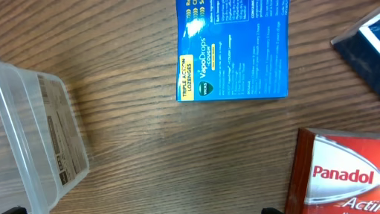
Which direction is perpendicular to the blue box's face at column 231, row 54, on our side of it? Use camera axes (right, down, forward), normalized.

[-0.04, 0.08, -1.00]

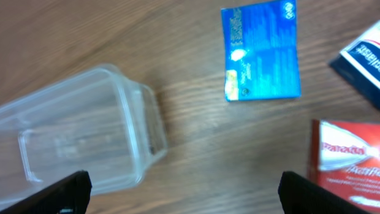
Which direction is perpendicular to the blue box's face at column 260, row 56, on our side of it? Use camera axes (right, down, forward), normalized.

[-0.25, -0.01, -0.97]

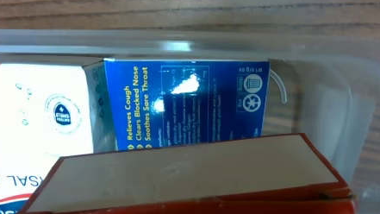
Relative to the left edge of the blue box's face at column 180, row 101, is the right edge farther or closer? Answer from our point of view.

Closer

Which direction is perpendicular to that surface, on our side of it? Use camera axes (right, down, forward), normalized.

[-0.11, 0.21, -0.97]

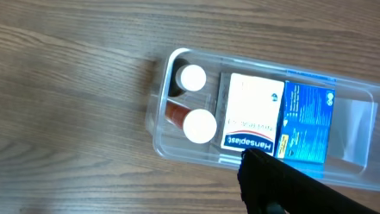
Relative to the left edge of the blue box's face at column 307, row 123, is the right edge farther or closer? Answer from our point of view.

Farther

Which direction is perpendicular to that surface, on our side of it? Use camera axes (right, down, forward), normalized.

[0.42, 0.12, -0.90]

